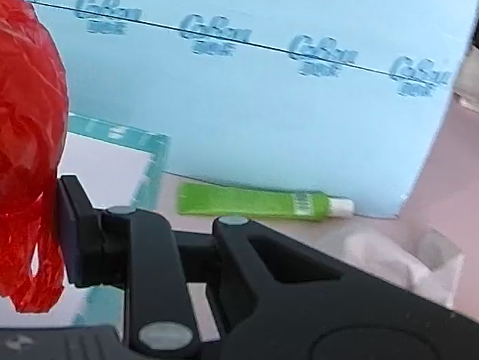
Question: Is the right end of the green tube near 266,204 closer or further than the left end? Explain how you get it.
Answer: Ends: right 353,208; left 177,197
Axis, left to right (right, down, forward): [0.99, 0.09, 0.12]
Result: further

